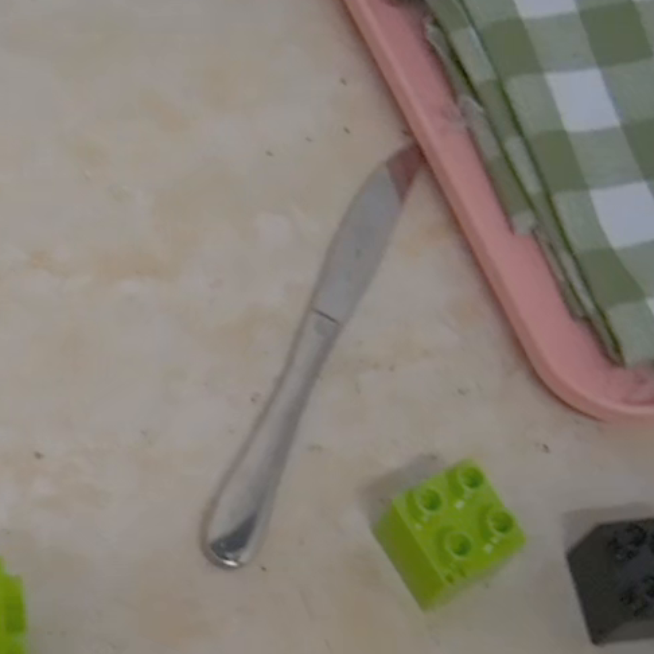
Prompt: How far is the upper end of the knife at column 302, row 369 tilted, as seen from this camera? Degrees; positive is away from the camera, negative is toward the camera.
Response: 41

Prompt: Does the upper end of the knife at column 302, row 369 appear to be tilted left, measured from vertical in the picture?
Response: No

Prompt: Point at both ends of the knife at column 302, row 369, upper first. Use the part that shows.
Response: column 404, row 141 and column 215, row 563

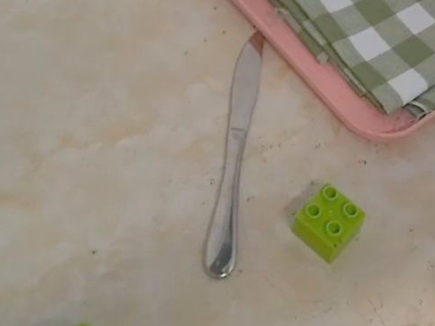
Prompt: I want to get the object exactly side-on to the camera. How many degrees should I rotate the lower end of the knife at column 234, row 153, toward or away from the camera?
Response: Turn it 34° away from the camera

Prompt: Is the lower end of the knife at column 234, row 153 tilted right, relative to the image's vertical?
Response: No

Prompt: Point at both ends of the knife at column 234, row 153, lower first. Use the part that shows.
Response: column 215, row 278 and column 254, row 32

